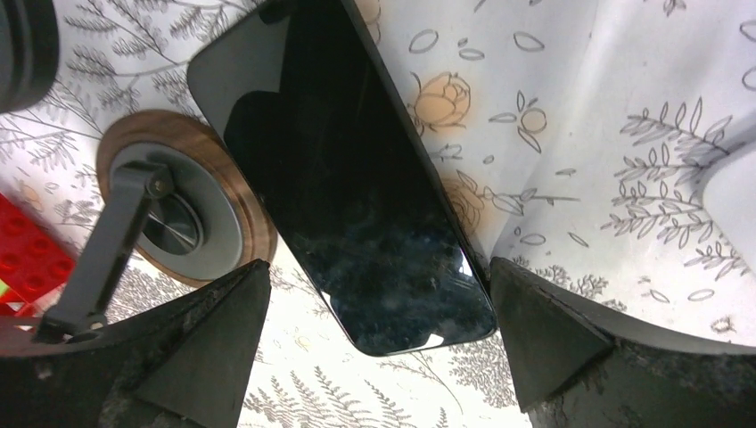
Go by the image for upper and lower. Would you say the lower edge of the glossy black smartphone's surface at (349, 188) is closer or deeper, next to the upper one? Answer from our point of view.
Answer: deeper
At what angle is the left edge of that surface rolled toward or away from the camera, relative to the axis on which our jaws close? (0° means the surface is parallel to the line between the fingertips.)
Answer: 16° away from the camera
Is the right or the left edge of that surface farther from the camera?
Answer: the left edge
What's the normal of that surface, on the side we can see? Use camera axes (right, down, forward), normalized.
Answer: (-0.29, 0.47, -0.84)
